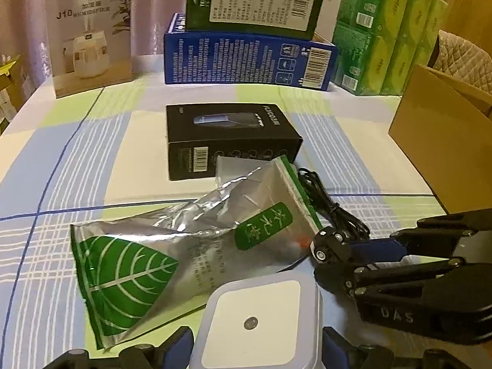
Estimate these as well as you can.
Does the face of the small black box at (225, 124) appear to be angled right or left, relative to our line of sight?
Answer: right
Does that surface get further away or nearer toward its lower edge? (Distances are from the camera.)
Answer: nearer
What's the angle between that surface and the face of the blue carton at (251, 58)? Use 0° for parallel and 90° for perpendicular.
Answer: 87°
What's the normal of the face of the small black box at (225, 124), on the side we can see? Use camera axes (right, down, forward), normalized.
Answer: [0.12, -0.73, -0.67]
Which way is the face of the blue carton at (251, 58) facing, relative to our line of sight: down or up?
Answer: down
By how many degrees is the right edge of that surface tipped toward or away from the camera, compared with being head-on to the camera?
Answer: away from the camera by 10°
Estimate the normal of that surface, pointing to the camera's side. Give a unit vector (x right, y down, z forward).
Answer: [0.16, 0.64, -0.75]
